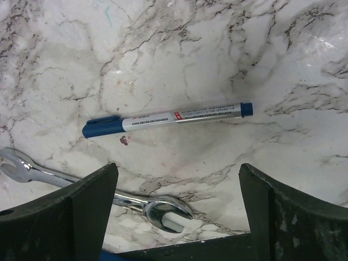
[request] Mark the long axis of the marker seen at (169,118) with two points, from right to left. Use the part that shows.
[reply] (252,109) and (81,129)
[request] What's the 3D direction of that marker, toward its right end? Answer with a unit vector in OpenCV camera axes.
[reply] x=0.93, y=-0.09, z=-0.36
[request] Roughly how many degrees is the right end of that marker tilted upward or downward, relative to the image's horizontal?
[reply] Up by 7 degrees.
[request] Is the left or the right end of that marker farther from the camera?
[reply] Left.
